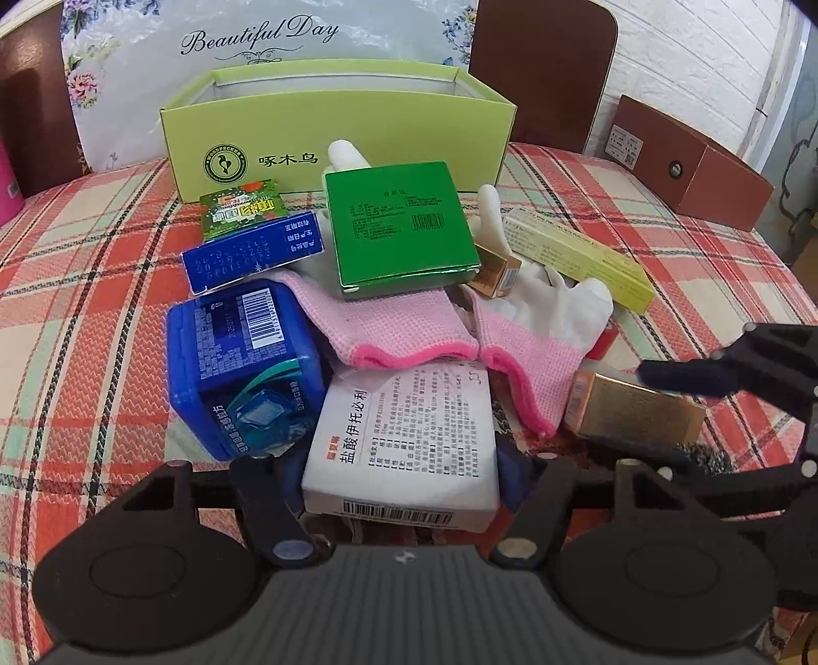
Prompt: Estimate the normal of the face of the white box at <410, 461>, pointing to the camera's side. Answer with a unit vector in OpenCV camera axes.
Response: x=0.11, y=-0.73, z=-0.67

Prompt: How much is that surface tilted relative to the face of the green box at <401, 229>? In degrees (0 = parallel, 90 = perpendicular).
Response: 32°

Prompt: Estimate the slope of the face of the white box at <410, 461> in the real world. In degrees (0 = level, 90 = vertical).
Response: 8°

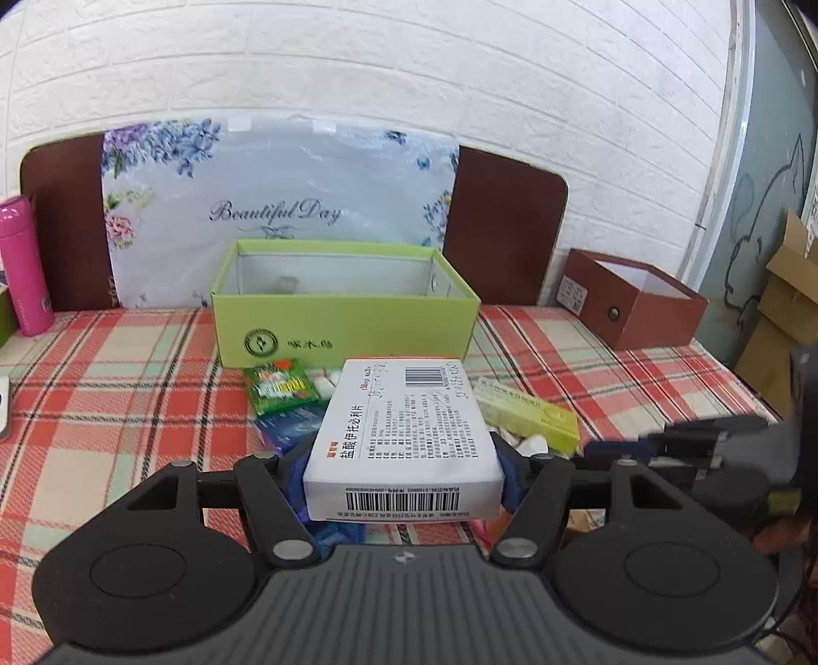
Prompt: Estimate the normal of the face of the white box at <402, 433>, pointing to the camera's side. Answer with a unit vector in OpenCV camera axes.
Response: x=0.01, y=-0.93, z=-0.36

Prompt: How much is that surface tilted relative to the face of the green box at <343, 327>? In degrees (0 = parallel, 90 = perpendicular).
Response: 76°

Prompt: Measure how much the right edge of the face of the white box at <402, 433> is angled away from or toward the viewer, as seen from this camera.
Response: 1° away

